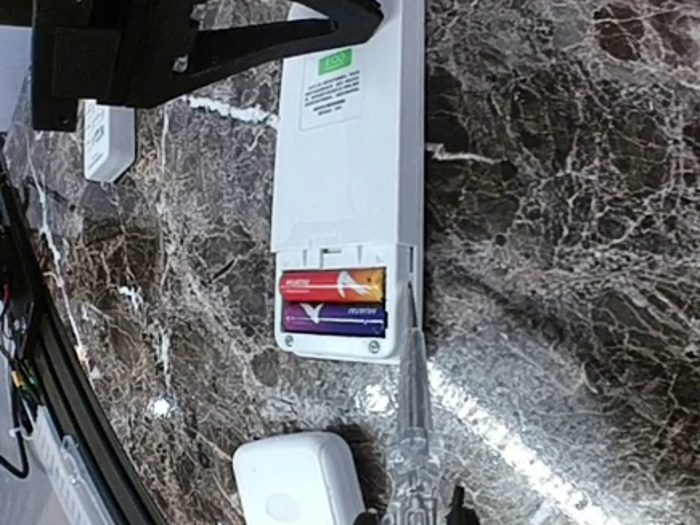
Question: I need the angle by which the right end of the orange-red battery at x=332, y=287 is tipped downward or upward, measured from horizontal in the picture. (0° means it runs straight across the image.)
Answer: Downward by 1 deg.

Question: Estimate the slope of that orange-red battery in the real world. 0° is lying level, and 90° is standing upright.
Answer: 2 deg.

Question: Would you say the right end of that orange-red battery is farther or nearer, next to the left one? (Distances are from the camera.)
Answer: Nearer.

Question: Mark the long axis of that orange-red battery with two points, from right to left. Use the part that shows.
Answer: x=384, y=287 and x=280, y=286

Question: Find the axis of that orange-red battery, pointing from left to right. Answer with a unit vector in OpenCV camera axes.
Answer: (0.79, -0.02, -0.61)

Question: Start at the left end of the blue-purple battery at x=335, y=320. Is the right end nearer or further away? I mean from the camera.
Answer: Nearer.

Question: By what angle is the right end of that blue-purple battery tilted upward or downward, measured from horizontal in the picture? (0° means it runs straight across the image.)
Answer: Downward by 4 deg.

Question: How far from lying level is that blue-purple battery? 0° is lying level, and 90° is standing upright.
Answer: 2 deg.

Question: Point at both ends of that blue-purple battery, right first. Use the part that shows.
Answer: x=386, y=323 and x=284, y=316

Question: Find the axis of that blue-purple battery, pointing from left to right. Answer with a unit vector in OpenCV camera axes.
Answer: (0.80, -0.01, -0.60)

